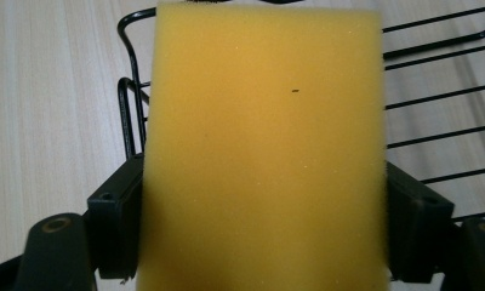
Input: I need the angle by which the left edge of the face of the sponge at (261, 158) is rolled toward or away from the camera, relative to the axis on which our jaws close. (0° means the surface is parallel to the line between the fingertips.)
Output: 0 deg.
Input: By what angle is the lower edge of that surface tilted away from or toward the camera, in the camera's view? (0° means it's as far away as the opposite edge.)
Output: 0 deg.
